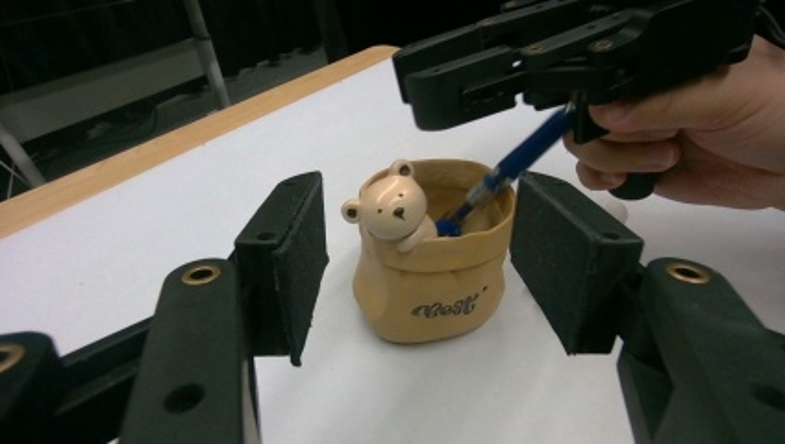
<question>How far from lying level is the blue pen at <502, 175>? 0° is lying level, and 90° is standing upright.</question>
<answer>47°.</answer>
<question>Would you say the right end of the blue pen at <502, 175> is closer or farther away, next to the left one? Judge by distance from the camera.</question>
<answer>Closer.</answer>
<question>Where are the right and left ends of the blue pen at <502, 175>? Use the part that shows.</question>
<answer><572, 113> and <439, 231></answer>
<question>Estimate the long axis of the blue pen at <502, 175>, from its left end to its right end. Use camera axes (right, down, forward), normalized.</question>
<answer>(0.64, -0.63, -0.44)</answer>
